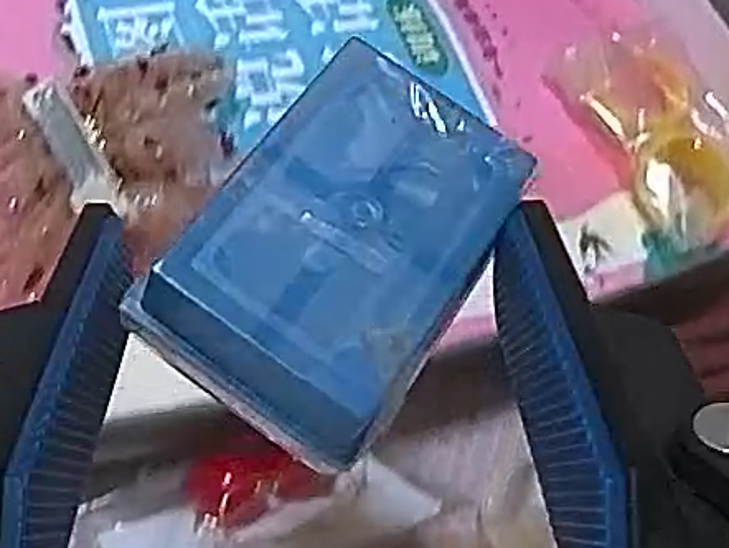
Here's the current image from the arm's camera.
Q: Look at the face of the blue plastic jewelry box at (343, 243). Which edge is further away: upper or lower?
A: the upper edge
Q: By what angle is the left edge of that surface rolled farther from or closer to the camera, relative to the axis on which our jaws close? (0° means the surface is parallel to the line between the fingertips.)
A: 11 degrees closer to the camera
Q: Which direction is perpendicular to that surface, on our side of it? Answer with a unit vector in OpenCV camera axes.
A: (0.26, -0.28, -0.93)
